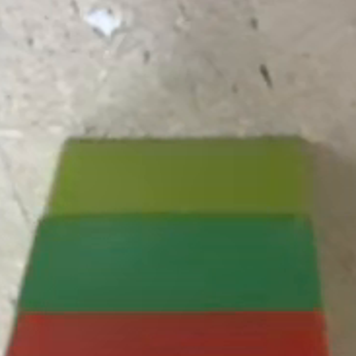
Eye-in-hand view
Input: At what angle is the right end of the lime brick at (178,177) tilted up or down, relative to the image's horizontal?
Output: 0 degrees
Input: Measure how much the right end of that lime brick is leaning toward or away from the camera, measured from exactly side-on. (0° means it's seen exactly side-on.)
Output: 1 degree toward
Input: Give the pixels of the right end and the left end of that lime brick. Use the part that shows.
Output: (308,178) and (47,177)
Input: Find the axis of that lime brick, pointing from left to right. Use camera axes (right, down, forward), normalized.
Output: [1.00, 0.01, -0.01]
